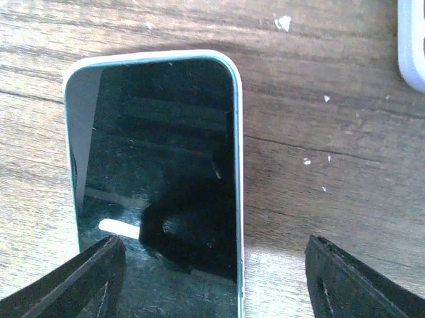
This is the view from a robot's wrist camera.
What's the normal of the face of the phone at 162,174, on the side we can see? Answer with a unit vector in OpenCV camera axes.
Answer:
[-0.14, 0.15, -0.98]
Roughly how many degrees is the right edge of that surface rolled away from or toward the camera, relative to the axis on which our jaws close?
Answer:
8 degrees toward the camera
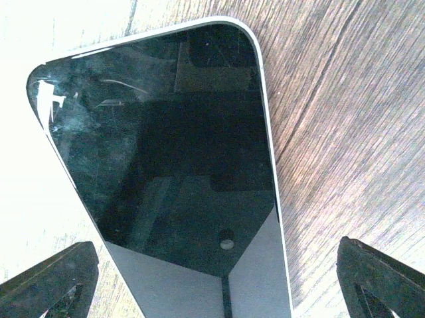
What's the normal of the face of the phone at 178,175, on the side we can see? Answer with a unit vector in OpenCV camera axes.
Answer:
[0.01, 0.43, -0.90]
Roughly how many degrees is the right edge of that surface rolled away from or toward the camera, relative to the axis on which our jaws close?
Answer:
1 degree away from the camera
